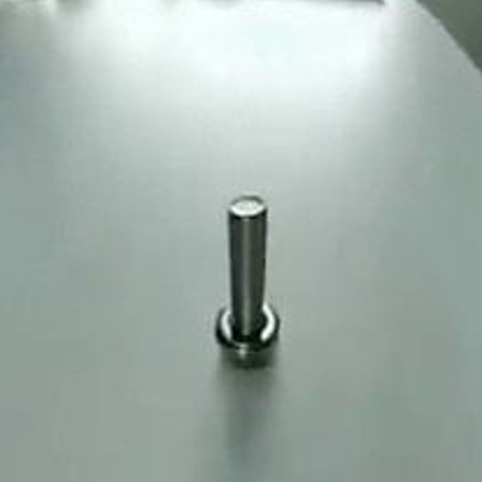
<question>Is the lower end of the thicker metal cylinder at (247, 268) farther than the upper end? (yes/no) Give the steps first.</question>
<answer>Ends: lower (247, 341); upper (247, 196)
Axis, upper to lower (right, down, forward): (0.01, 0.72, 0.70)
Result: yes</answer>
